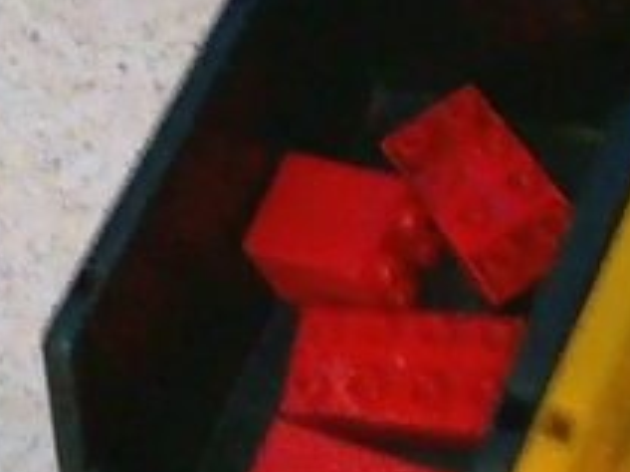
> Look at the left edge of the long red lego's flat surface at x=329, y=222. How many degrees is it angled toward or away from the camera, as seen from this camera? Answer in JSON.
{"direction": "away", "degrees": 20}
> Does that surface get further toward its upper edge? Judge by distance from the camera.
yep
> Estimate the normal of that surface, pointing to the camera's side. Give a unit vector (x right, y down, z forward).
[-0.32, -0.47, -0.83]
